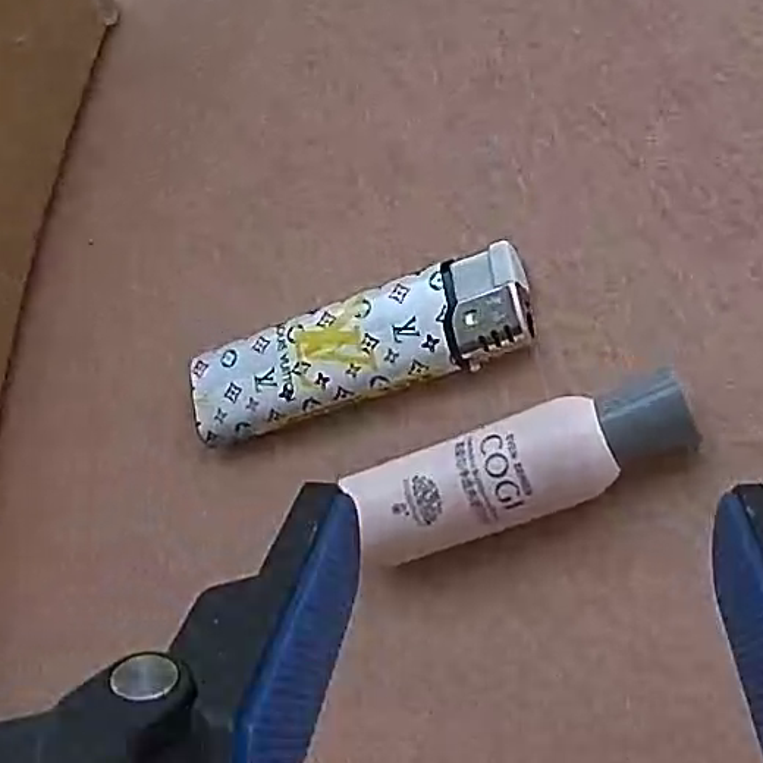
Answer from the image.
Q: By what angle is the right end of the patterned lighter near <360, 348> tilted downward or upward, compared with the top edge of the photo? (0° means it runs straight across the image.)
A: 20 degrees up
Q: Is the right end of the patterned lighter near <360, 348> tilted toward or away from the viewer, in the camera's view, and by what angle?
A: 23 degrees toward
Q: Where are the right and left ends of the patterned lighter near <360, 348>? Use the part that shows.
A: <530, 285> and <190, 410>
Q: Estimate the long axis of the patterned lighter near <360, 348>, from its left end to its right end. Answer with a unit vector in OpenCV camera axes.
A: x=0.88, y=-0.31, z=-0.37
